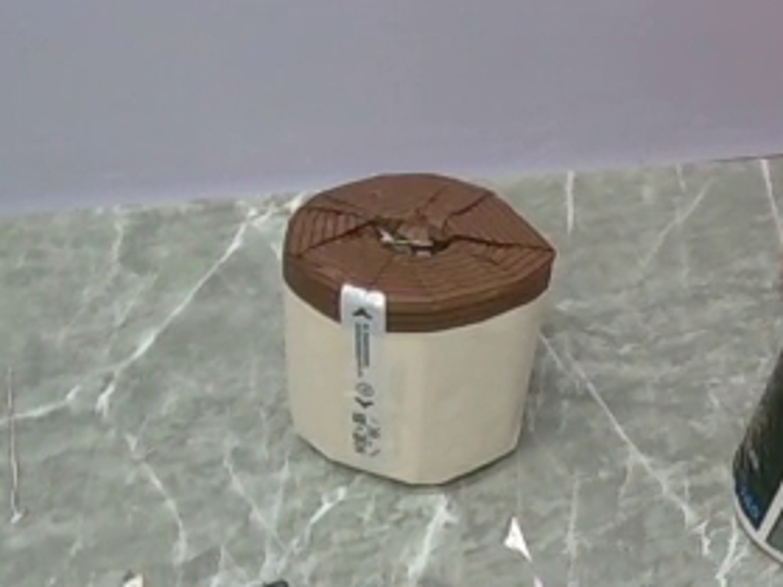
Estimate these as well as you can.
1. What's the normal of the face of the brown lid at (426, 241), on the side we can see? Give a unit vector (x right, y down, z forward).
x=0.07, y=-0.78, z=-0.63
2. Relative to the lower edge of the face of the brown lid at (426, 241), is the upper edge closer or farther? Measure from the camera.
farther
